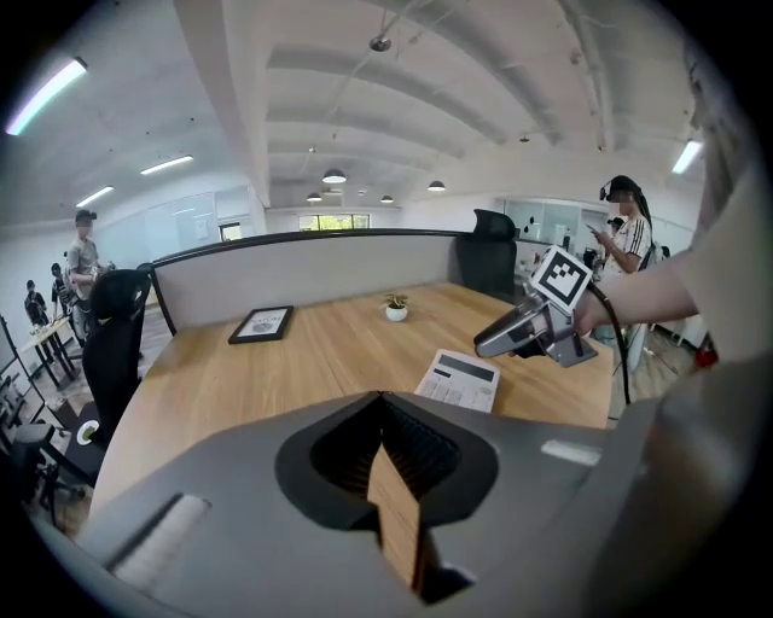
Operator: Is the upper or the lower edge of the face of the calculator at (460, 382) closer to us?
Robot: Lower.
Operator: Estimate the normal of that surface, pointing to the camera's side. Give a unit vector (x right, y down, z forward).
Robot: [-0.07, -0.82, -0.57]
